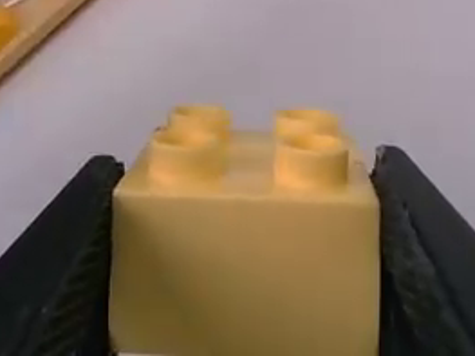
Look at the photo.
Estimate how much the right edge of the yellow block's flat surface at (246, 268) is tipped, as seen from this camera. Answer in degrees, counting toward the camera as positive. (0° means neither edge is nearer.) 2
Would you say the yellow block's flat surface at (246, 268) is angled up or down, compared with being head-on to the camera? down
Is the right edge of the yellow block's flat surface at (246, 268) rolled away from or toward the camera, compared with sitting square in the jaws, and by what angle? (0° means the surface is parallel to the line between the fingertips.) toward by 1°
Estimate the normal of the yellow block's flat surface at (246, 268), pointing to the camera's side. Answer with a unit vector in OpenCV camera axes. [-0.04, 0.34, -0.94]
